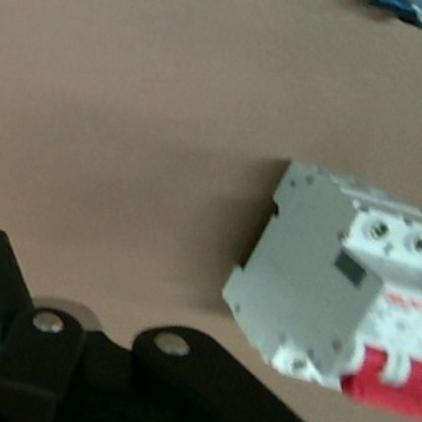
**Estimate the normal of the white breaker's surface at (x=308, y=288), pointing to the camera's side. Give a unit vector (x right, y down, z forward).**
x=-0.75, y=-0.18, z=-0.63

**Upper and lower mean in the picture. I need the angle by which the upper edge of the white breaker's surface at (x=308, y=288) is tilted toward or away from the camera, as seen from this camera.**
10° away

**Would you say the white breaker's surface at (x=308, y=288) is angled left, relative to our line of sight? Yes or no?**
Yes

